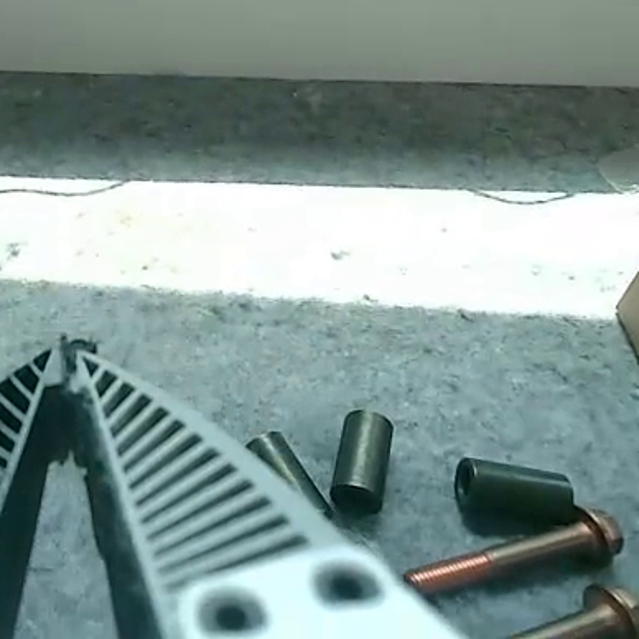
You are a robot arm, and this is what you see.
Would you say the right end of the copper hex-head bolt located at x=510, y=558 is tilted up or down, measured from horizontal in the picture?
Up
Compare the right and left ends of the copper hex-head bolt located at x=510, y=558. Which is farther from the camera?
Right
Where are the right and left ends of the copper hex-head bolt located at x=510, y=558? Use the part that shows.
x=620, y=528 and x=406, y=584
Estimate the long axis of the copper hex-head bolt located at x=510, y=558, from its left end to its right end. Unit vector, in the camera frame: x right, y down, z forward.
x=0.91, y=-0.20, z=0.36
